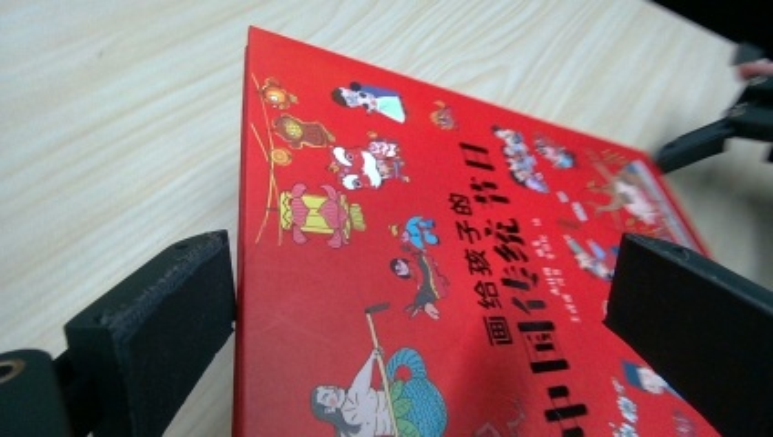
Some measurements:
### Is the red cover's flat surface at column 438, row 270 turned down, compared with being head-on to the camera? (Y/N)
N

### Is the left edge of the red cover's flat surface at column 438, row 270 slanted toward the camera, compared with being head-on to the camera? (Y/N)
Y

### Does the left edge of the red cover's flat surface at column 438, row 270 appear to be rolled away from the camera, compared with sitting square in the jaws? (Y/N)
N

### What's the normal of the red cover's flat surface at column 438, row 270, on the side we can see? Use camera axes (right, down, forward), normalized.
[0.40, -0.54, -0.74]

